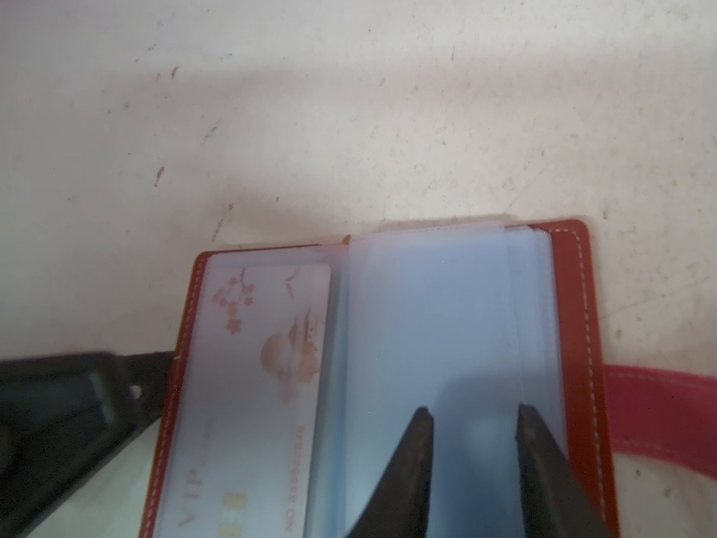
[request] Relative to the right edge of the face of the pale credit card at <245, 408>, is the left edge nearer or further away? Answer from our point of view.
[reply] Further away
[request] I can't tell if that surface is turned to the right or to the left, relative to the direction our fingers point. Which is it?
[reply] Left
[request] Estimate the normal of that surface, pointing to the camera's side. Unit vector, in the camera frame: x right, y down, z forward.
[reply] x=-0.51, y=-0.18, z=-0.84
